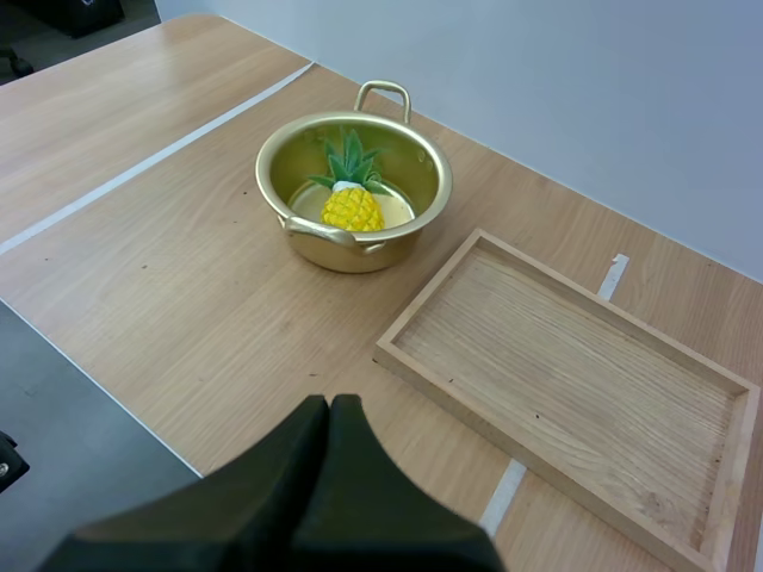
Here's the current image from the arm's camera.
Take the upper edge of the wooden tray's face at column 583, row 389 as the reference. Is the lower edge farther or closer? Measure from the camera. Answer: Closer.
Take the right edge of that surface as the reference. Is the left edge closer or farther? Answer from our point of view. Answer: Closer.
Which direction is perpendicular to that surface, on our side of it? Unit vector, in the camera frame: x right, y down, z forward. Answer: [0.09, -0.59, -0.81]
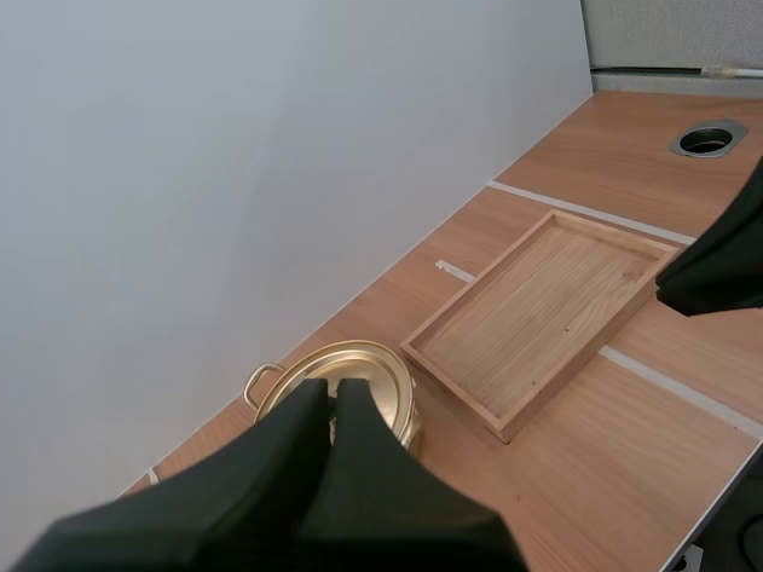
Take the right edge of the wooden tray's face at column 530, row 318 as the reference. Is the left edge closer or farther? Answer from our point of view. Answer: Farther.
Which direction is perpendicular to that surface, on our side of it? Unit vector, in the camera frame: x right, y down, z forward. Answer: [-0.40, -0.67, -0.62]
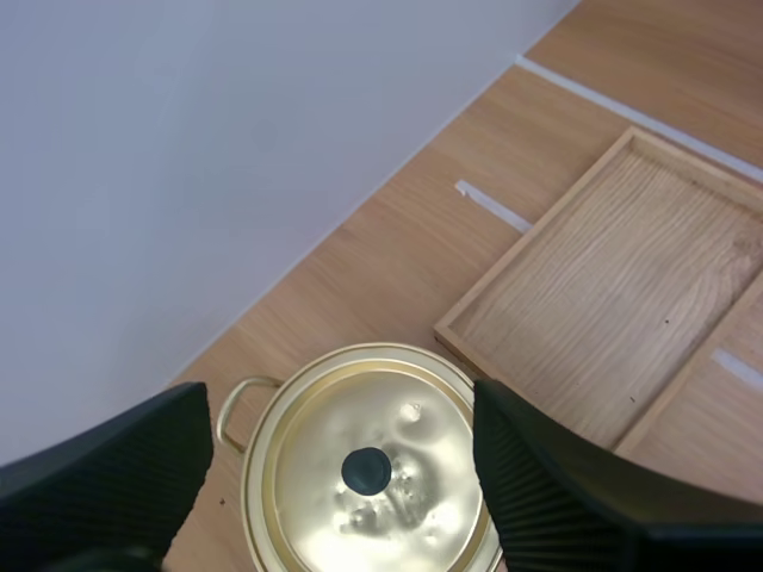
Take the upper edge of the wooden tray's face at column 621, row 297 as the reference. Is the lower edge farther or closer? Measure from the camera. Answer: Closer.
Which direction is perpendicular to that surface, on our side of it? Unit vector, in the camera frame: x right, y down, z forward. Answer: [-0.19, -0.41, -0.89]
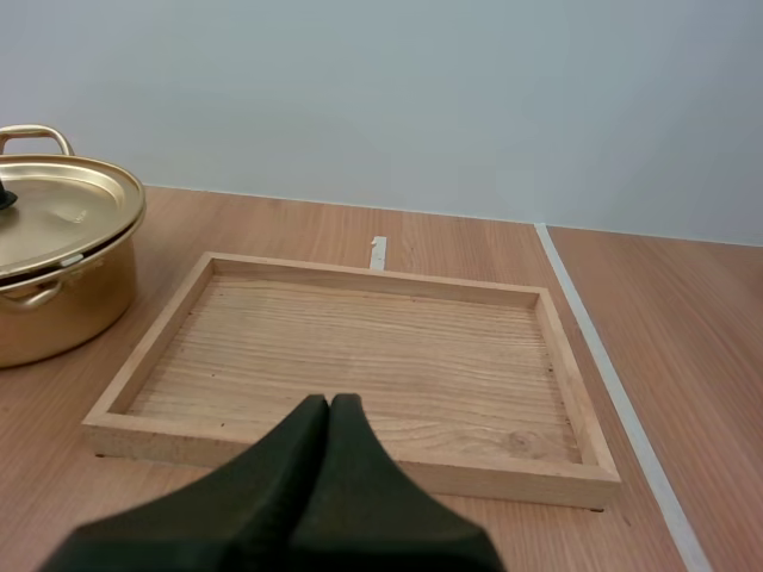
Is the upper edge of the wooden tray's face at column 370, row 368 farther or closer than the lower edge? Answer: Farther.
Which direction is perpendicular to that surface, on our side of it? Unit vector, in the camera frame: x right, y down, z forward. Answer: [0.08, -0.80, -0.59]
